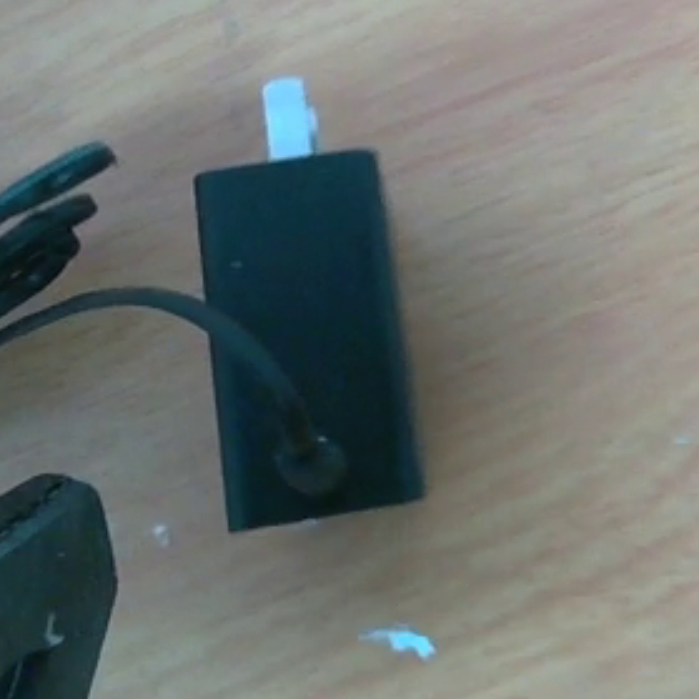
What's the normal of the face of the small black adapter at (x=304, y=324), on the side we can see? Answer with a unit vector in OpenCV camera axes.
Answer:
[-0.14, -0.07, -0.99]
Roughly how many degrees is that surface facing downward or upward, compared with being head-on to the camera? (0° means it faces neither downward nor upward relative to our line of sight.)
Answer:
upward by 6 degrees
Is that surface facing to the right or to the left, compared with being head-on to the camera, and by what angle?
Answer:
to the left by 11 degrees
